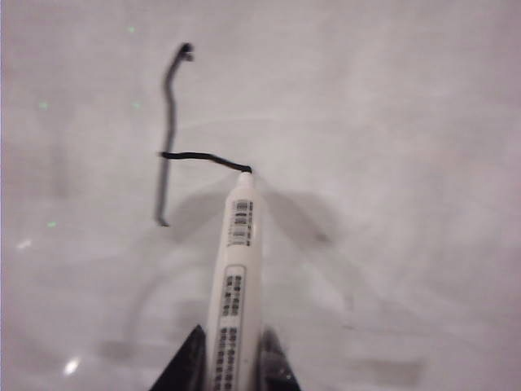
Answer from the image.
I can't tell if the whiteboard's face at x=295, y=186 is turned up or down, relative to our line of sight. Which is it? Down
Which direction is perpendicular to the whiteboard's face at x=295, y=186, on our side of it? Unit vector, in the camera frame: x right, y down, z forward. (-0.10, 0.40, -0.91)
